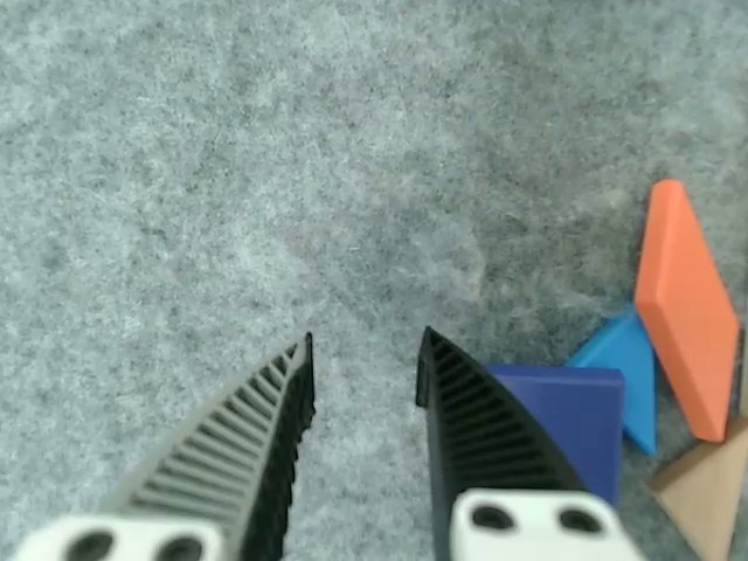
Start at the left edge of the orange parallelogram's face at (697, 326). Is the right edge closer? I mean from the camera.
No
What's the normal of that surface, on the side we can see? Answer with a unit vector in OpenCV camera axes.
[0.48, 0.03, -0.88]
